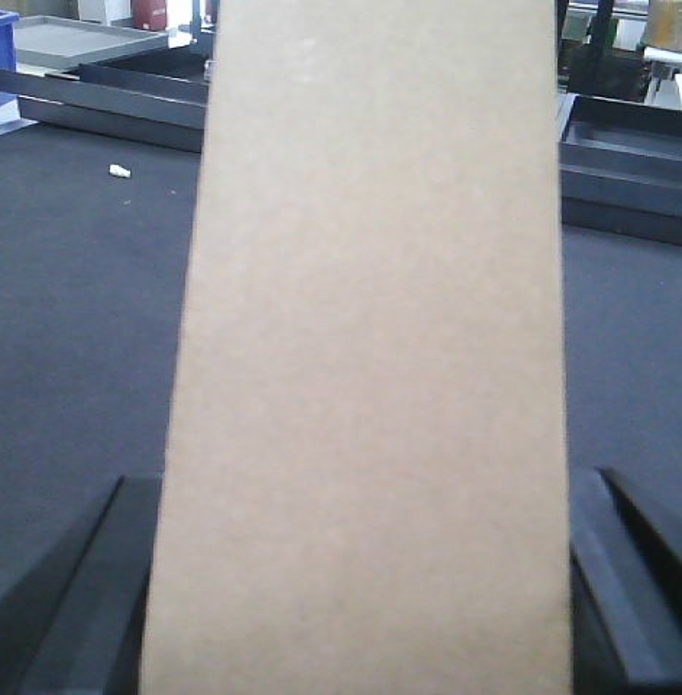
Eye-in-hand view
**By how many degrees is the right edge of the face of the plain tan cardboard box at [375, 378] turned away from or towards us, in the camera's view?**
2° away from us

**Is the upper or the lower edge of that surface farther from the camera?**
the upper edge

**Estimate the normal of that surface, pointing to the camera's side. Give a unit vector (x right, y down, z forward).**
(-0.01, -0.20, -0.98)

